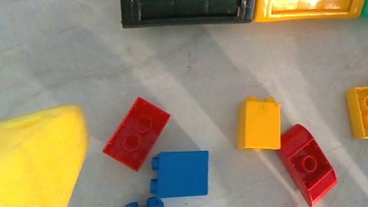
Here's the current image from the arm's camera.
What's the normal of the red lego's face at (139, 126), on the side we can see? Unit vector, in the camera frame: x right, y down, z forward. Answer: x=0.07, y=-0.15, z=-0.99
